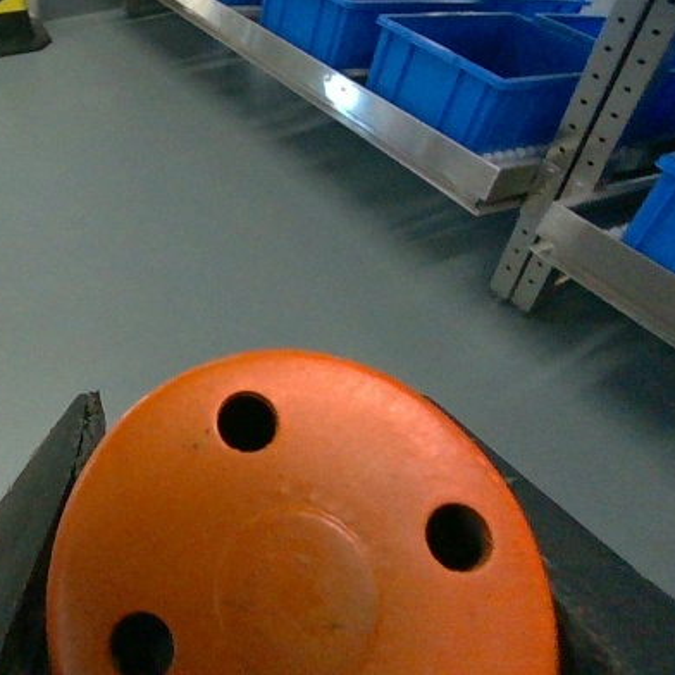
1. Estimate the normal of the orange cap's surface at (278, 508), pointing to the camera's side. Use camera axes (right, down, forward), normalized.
(0.16, -0.25, -0.95)
